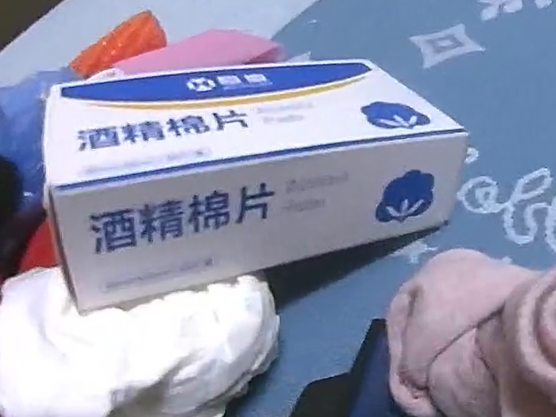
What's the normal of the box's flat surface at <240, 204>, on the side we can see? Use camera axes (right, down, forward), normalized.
(0.39, 0.51, -0.77)
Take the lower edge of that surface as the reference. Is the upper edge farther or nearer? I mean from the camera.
Nearer
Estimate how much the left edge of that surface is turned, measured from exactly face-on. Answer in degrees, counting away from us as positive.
-23
